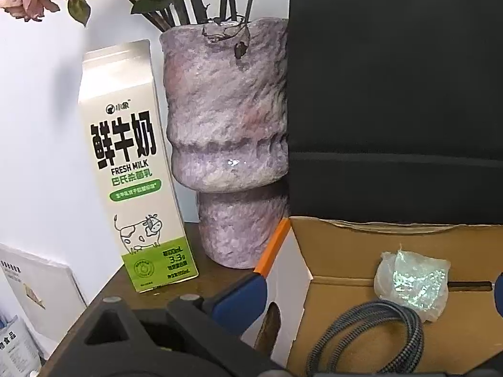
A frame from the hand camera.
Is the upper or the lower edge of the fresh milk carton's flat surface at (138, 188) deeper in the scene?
The lower edge.
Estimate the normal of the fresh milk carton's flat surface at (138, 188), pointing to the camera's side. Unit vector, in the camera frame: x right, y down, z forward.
x=0.26, y=0.34, z=-0.90
